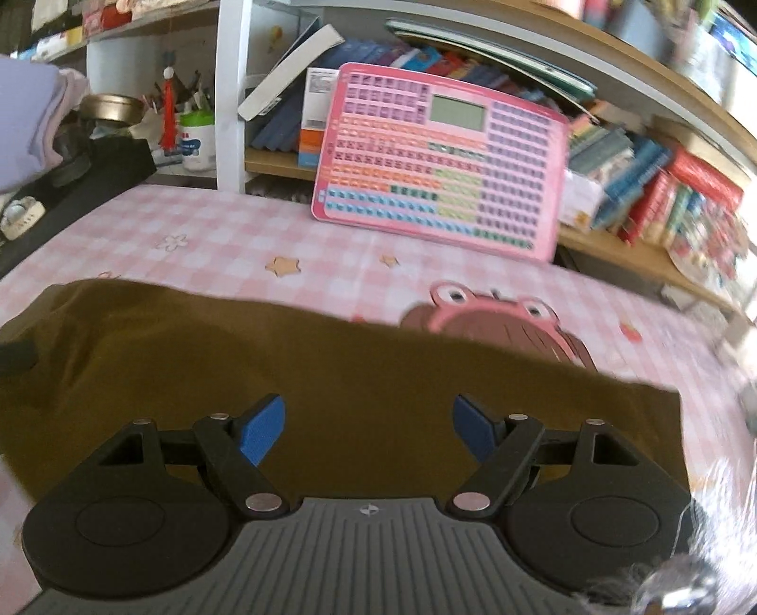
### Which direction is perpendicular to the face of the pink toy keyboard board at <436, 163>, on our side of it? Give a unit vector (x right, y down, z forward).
x=-0.01, y=0.20, z=-0.98

